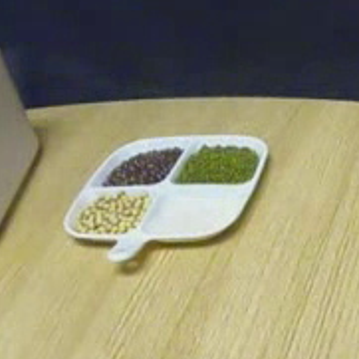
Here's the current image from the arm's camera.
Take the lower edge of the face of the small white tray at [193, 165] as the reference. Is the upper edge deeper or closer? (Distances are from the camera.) Deeper
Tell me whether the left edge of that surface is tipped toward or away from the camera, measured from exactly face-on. Away
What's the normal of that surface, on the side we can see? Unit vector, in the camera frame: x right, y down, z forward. x=-0.21, y=-0.79, z=-0.57
